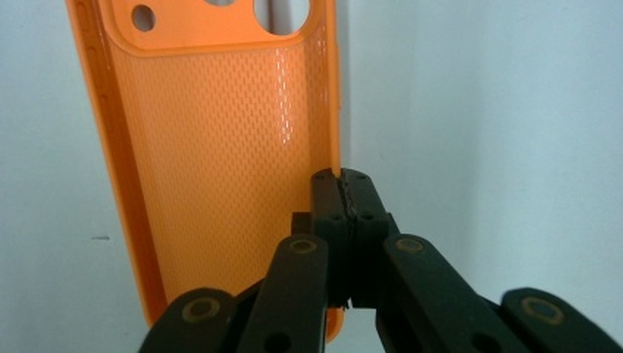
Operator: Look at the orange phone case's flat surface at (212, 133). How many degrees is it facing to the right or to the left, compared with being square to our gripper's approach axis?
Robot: right by 3 degrees
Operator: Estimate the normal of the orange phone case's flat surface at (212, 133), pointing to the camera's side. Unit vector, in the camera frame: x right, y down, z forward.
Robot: x=0.06, y=0.25, z=-0.97
